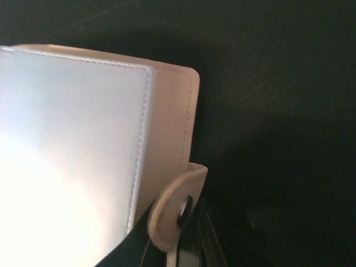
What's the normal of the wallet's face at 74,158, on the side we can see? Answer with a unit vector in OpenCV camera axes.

[-0.20, 0.05, -0.98]

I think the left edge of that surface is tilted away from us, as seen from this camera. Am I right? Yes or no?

yes

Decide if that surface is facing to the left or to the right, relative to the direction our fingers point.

to the left

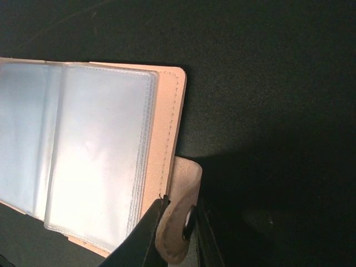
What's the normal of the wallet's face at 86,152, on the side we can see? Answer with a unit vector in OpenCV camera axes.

[-0.41, 0.00, -0.91]

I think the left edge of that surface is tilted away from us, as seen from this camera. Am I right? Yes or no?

yes

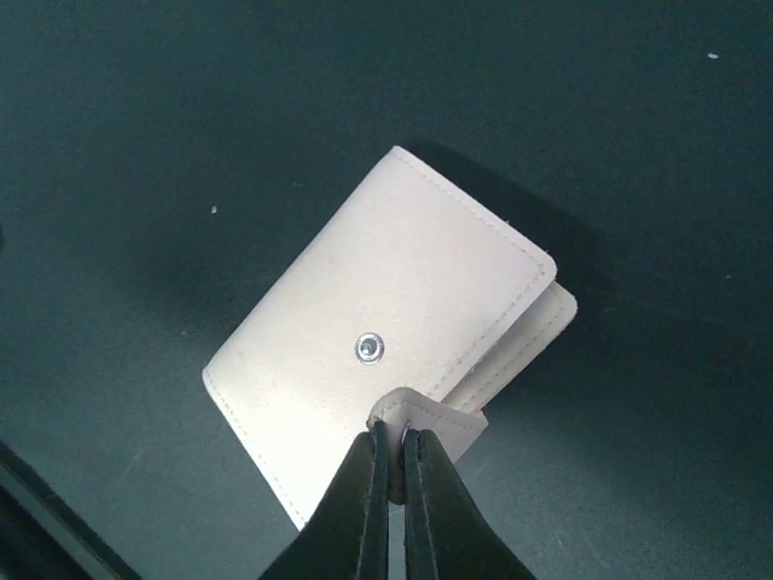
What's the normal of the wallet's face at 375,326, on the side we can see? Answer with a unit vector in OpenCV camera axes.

[-0.40, -0.21, -0.89]

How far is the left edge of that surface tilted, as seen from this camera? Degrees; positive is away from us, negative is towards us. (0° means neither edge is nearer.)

25

